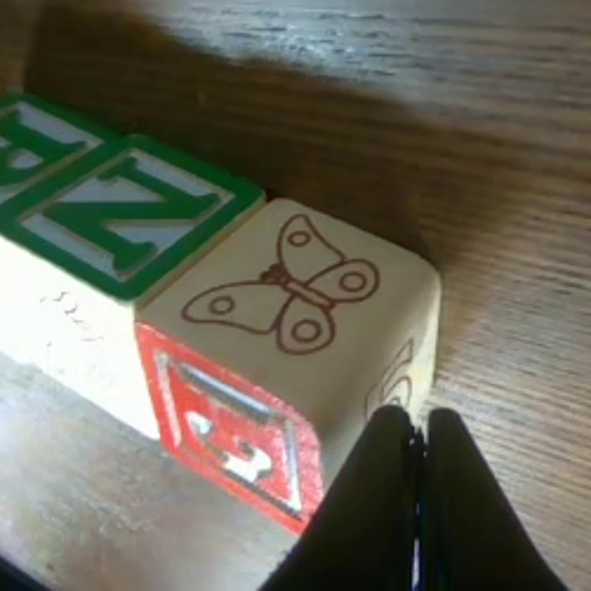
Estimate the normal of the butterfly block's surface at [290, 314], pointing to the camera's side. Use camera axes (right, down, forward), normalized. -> (-0.07, -0.64, -0.77)
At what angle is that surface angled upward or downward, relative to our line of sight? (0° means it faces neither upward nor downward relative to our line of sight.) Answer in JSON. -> {"direction": "up", "degrees": 38}
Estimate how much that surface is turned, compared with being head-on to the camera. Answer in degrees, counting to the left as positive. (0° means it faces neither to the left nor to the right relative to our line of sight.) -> 5
